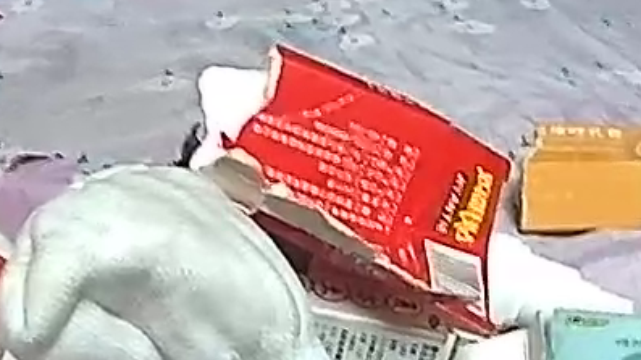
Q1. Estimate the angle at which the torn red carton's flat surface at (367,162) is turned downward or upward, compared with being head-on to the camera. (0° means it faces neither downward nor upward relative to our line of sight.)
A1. upward by 3 degrees

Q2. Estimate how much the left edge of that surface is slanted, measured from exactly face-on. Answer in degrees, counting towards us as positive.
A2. 15

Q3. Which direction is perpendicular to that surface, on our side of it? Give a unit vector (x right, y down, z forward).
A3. [0.21, -0.04, -0.98]

